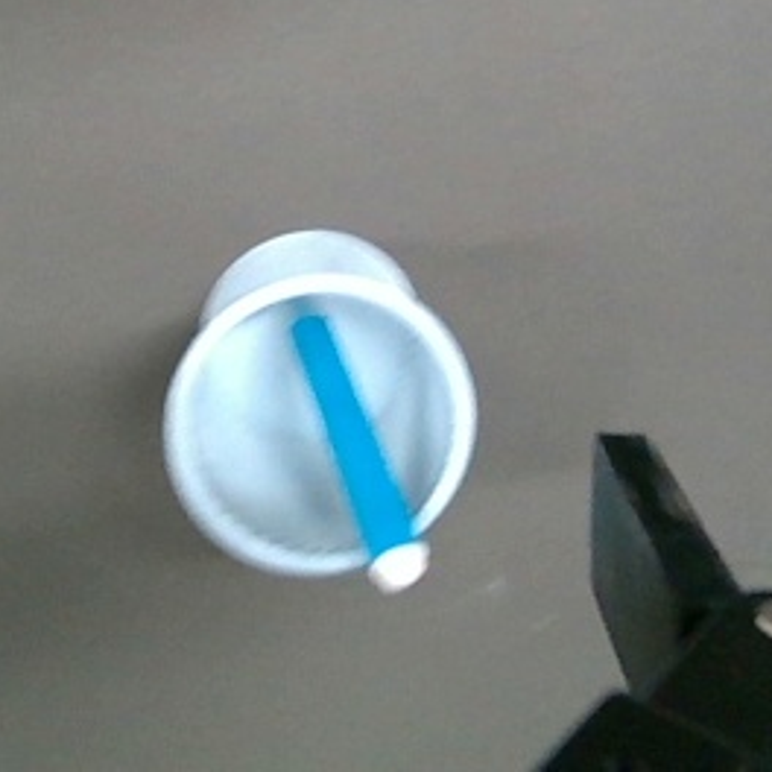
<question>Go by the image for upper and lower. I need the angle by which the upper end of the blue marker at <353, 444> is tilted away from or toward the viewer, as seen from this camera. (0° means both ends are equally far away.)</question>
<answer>away from the viewer by 34 deg</answer>
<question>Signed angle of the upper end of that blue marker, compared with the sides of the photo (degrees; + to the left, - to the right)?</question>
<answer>20</answer>
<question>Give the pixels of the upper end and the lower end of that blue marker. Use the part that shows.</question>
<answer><304, 310> and <407, 587></answer>
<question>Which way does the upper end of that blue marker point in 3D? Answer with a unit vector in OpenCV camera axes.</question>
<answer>(-0.32, -0.75, 0.57)</answer>
